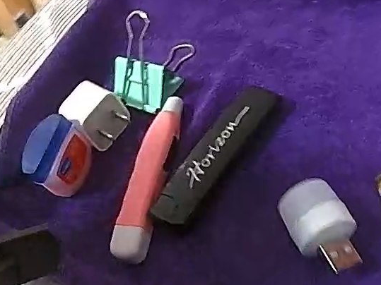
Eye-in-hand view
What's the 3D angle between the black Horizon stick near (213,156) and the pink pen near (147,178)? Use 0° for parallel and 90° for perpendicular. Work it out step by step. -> Ends: upper (267,87); lower (162,226)
Axis, lower to upper (right, down, forward): x=0.60, y=-0.75, z=0.27
Other ends: upper (175,97); lower (124,261)
Other axis, lower to upper: x=0.24, y=-0.81, z=0.53
Result: 26°.
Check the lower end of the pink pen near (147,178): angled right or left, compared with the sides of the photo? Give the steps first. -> Ends: lower (124,261); upper (175,97)
Result: Left.
